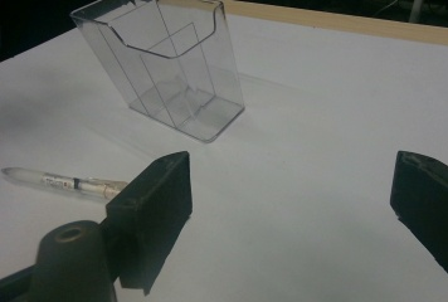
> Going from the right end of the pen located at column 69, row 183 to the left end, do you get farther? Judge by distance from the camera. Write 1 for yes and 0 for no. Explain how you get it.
Ends: left column 0, row 171; right column 124, row 193
Axis, right to left (right, down, forward): [-0.91, -0.11, 0.39]
Result: 1
